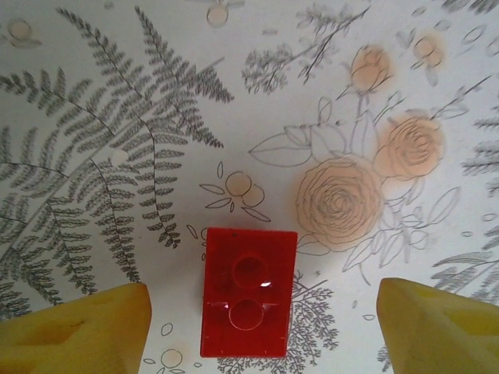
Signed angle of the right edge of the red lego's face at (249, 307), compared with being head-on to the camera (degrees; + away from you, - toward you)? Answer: 8
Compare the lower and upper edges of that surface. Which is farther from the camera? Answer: lower
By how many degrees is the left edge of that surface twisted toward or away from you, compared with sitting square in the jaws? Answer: 9 degrees toward
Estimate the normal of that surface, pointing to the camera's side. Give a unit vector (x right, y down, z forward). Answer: (0.12, 0.12, -0.99)
